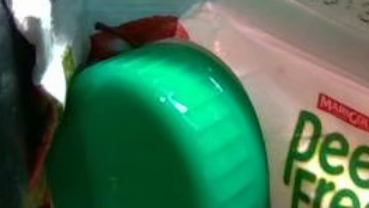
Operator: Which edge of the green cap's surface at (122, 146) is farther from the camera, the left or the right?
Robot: Left
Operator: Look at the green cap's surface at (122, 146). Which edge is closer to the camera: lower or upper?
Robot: Upper
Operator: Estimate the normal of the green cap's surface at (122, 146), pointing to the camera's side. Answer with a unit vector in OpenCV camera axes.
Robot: (-0.41, 0.31, -0.86)
